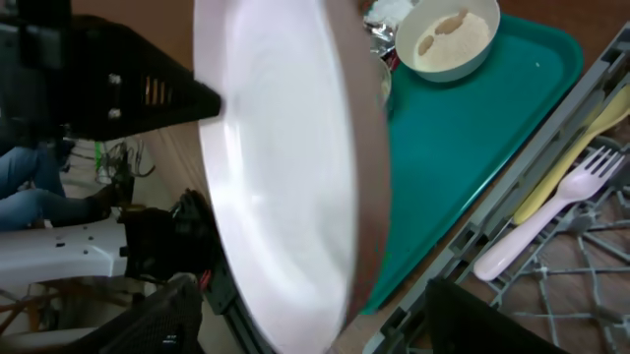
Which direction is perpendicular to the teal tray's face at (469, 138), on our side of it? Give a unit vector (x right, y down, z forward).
x=-0.53, y=-0.27, z=-0.80
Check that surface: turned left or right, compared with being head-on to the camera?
Left
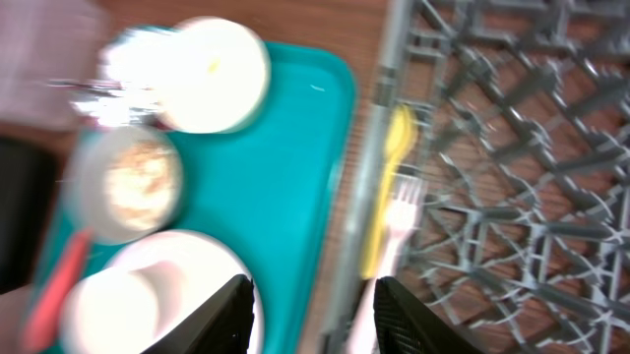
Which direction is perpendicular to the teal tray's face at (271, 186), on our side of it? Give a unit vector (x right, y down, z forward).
x=-0.18, y=-0.12, z=-0.98
